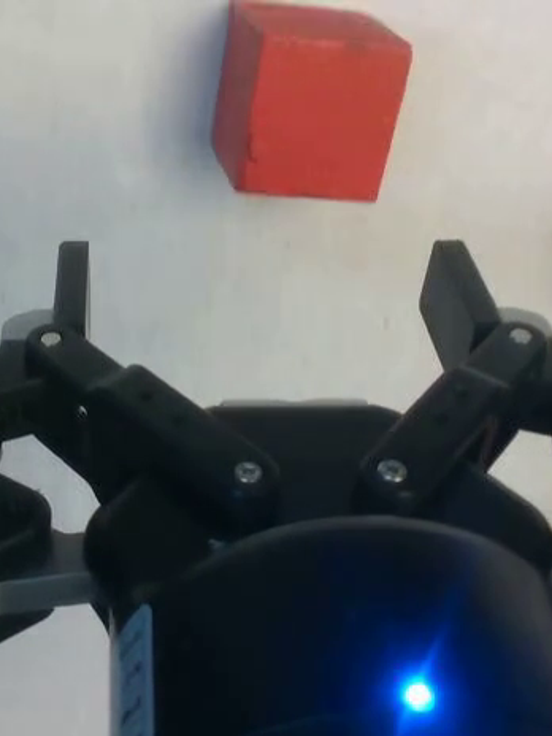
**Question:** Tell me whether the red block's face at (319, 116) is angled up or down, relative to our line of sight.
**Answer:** Down.

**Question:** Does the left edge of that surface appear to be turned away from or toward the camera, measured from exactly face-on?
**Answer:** Toward.

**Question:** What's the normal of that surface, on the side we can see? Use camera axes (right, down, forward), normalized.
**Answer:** [0.19, 0.53, -0.83]

